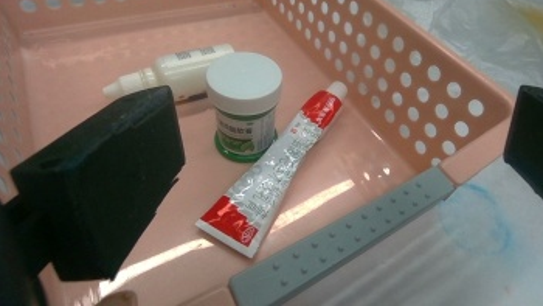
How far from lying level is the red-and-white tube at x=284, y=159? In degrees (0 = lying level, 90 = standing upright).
3 degrees.
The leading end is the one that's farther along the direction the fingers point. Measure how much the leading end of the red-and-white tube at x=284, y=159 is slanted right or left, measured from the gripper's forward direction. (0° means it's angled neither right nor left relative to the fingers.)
30 degrees right.
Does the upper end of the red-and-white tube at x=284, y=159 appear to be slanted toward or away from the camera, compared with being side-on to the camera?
Away.
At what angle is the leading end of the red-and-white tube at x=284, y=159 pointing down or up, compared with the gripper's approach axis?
29 degrees up.
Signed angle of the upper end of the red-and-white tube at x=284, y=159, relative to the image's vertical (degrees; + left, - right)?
-36
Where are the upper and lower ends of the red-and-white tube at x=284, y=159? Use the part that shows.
x=340, y=82 and x=222, y=243
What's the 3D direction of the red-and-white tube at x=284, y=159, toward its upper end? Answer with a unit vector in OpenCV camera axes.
x=0.54, y=-0.70, z=0.47
